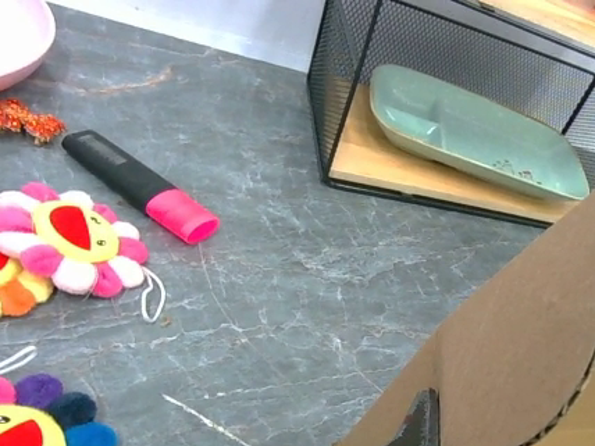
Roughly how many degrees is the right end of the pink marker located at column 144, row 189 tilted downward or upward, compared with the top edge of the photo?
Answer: 36 degrees down
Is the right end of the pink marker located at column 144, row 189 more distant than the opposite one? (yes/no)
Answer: No
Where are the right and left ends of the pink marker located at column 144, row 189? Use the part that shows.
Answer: column 210, row 237 and column 67, row 134
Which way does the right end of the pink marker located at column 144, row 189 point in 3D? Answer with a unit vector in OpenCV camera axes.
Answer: x=0.74, y=0.52, z=-0.43
